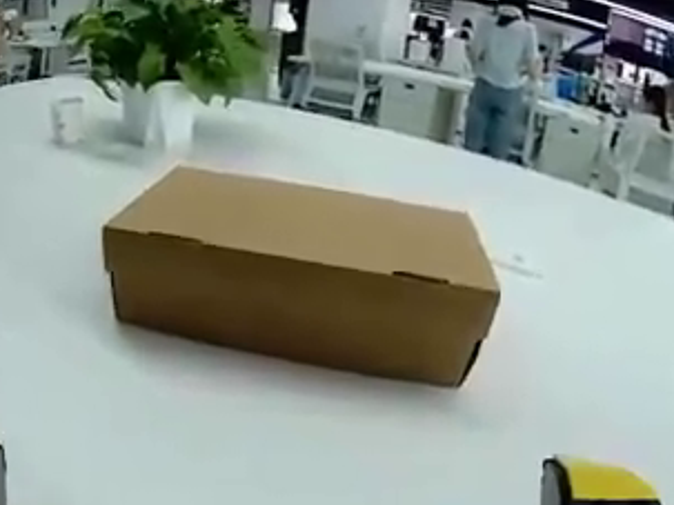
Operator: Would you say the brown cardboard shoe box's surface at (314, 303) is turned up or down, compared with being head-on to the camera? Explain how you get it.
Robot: Normal (right, down, forward): [-0.09, 0.45, -0.89]
Result: down
